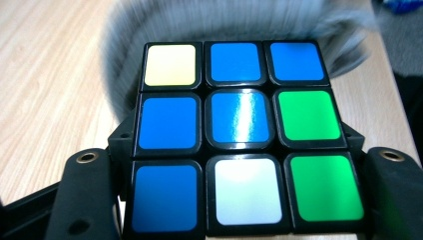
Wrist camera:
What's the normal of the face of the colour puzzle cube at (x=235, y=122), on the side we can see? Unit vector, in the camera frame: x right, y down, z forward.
(-0.05, -0.43, -0.90)
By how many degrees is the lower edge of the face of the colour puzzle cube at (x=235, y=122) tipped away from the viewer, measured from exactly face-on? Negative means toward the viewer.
-25
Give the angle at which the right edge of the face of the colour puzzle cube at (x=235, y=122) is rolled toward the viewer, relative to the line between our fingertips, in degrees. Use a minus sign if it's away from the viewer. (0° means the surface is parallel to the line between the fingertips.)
3
